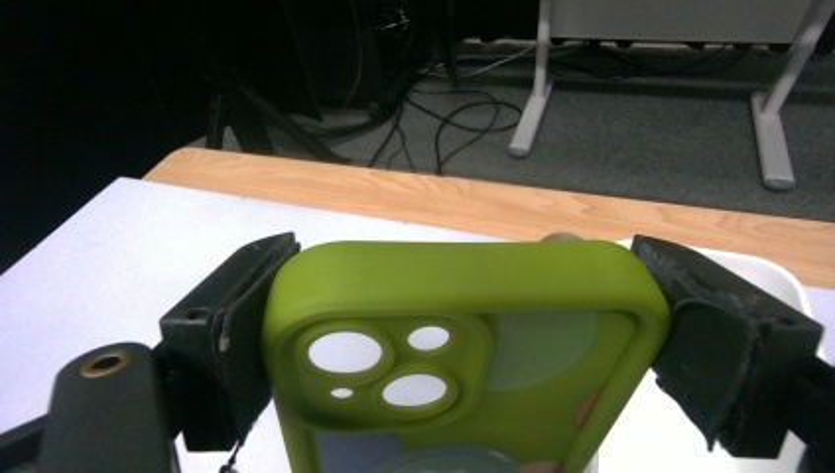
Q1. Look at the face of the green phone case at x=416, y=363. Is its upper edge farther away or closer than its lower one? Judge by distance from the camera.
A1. closer

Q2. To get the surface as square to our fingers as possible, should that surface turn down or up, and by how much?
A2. turn it up by 18 degrees

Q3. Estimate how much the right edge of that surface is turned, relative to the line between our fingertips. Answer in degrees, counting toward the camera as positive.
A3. -5

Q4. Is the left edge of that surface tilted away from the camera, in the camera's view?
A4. no

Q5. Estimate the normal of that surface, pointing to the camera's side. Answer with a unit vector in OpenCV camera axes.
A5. x=0.10, y=0.58, z=-0.81

